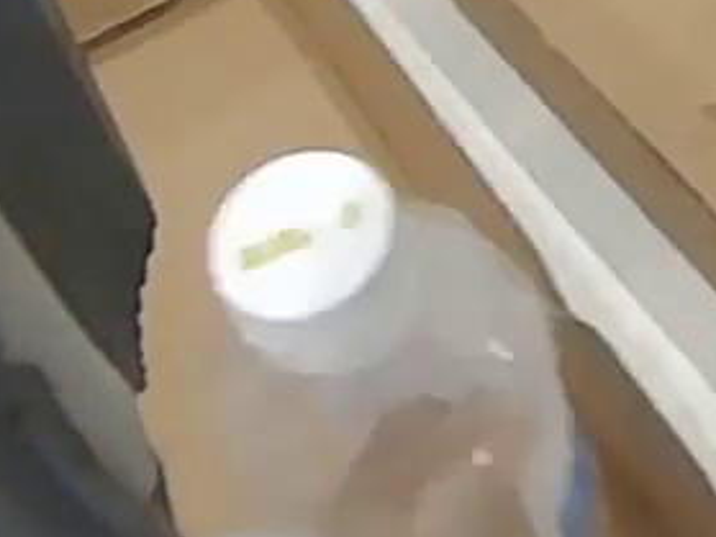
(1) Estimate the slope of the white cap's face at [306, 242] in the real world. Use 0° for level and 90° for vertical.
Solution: 2 degrees
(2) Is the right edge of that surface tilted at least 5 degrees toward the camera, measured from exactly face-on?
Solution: Yes
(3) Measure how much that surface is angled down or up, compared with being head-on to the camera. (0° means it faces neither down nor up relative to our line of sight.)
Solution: 28 degrees up
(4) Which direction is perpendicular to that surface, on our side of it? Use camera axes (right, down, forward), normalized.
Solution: x=-0.18, y=-0.44, z=-0.88
